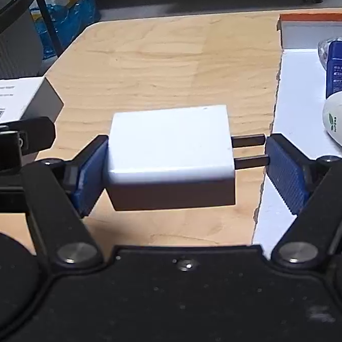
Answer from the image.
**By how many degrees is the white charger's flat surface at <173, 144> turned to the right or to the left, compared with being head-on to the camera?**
to the left by 7 deg

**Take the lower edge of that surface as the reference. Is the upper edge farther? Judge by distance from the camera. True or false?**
true

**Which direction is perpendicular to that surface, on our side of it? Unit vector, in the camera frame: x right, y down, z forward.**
[-0.10, -0.60, -0.79]

